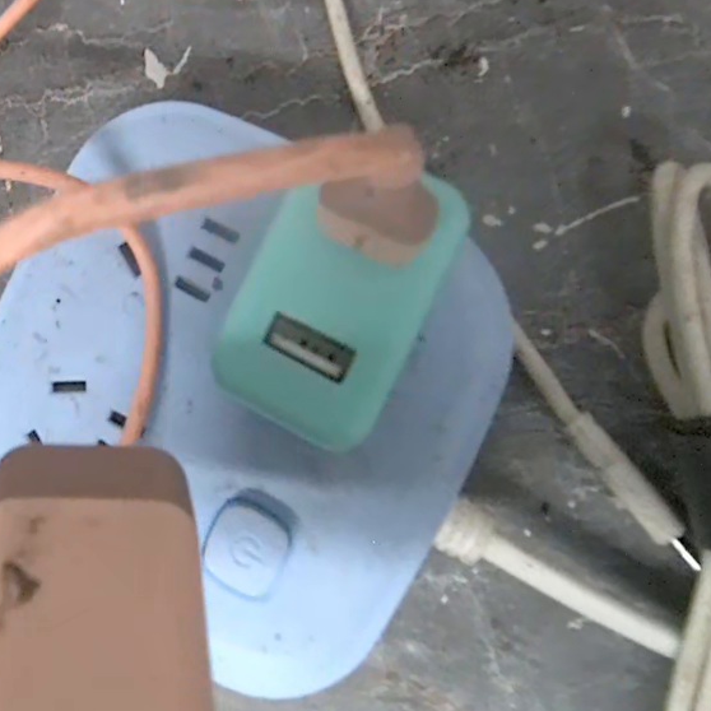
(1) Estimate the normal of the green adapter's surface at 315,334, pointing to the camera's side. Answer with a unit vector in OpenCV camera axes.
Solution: (-0.03, -0.03, -1.00)
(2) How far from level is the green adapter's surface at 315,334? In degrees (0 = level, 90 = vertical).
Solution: 6°
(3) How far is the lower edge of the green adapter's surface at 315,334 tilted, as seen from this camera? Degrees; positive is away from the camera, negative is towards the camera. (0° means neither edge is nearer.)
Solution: -3
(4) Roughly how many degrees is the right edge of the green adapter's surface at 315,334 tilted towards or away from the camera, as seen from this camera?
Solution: 4° towards the camera
